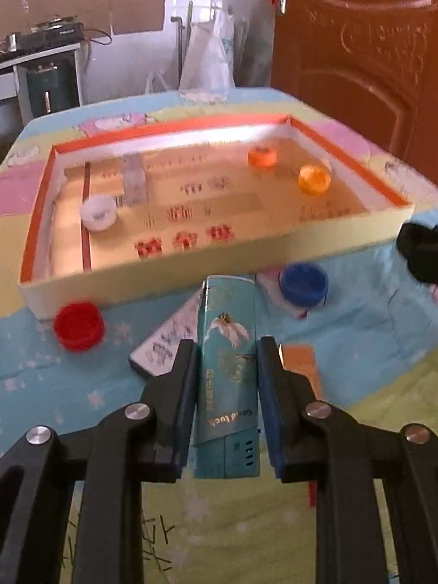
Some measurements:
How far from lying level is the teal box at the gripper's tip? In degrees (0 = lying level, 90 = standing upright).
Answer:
9 degrees
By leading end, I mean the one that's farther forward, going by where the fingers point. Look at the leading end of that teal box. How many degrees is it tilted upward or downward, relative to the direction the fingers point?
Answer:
upward by 38 degrees
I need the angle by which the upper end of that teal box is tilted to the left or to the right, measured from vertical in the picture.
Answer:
to the right by 1 degree
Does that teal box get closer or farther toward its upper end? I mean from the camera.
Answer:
farther
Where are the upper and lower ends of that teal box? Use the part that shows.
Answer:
[229, 275] and [225, 479]
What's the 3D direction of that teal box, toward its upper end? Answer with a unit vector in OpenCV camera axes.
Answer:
[0.03, -0.85, 0.53]
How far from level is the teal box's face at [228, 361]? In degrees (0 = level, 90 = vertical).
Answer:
9 degrees
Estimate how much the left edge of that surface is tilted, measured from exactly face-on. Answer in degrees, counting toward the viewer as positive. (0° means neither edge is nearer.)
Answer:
8
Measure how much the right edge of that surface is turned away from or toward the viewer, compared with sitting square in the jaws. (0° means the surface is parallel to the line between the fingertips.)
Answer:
away from the viewer by 7 degrees
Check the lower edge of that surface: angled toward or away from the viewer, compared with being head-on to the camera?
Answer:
toward the viewer
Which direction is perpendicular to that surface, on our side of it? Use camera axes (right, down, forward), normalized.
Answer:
[0.11, -0.54, -0.84]
